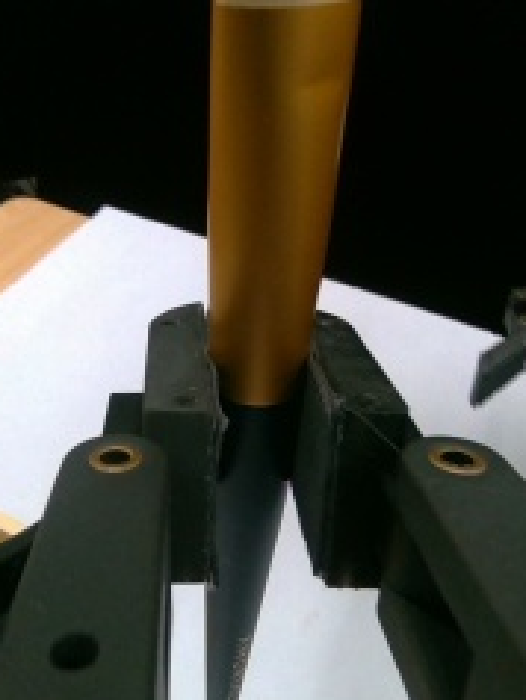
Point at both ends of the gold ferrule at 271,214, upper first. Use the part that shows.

288,0 and 255,404

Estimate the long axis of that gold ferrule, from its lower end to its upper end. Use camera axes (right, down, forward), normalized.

[0.07, -0.82, -0.56]

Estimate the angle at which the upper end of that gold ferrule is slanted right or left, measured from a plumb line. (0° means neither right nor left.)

left by 8 degrees

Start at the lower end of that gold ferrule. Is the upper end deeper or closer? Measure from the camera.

closer

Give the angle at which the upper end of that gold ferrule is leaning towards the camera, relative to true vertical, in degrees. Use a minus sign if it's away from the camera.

-5

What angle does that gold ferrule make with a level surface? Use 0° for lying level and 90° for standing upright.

81 degrees

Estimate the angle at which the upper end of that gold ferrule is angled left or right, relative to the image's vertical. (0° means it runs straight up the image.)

right by 5 degrees

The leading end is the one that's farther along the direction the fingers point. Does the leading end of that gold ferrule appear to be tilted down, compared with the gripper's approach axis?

yes

